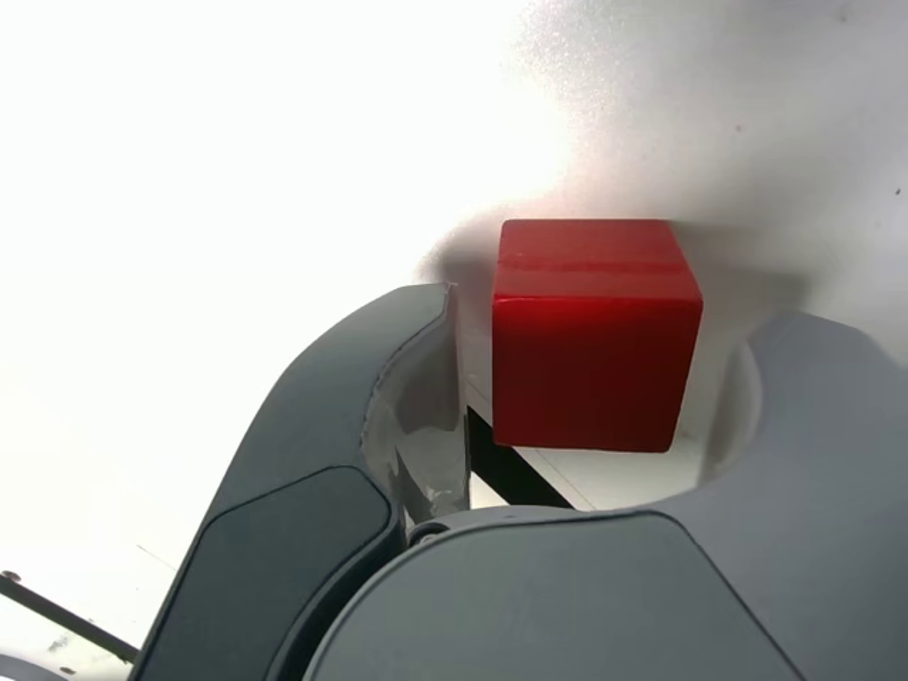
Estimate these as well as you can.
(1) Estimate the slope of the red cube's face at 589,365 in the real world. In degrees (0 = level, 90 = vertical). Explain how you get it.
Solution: Normal (right, down, forward): [-0.16, 0.53, -0.84]
Up: [-0.13, 0.55, -0.83]
Result: 2 degrees
